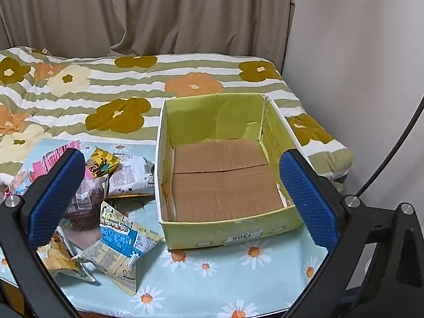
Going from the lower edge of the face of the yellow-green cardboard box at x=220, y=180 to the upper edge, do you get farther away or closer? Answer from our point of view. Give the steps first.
Normal (right, down, forward): x=0.03, y=-0.67, z=-0.75
Result: Farther away.
